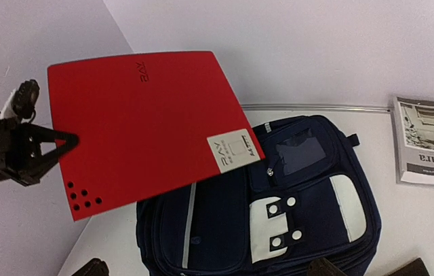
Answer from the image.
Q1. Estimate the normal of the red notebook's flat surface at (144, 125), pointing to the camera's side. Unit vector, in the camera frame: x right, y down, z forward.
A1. [0.41, -0.42, -0.81]

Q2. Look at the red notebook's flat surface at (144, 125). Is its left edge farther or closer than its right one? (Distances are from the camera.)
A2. closer

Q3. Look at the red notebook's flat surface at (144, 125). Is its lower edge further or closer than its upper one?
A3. closer

